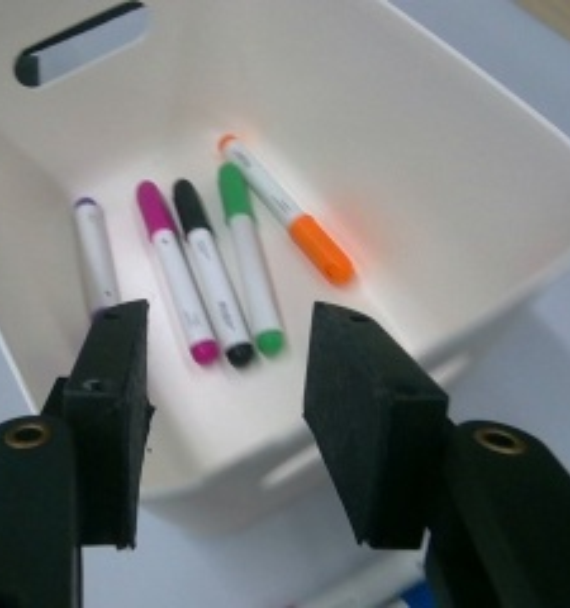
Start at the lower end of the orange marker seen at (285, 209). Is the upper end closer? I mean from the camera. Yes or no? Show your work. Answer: Ends: upper (224, 137); lower (346, 281)
Axis, lower to upper (right, down, forward): [-0.54, -0.74, 0.40]
Result: no
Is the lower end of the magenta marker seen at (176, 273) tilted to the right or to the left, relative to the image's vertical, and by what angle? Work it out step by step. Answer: Ends: lower (209, 363); upper (143, 181)
Result: 20 degrees right
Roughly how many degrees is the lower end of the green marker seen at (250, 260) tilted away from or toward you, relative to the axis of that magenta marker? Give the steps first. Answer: Ends: lower (272, 355); upper (226, 163)
Axis, upper to lower (right, down, forward): [0.22, 0.87, -0.45]
Other ends: lower (209, 363); upper (143, 181)
Other axis, upper to lower: [0.38, 0.80, -0.46]
Result: 1 degree away
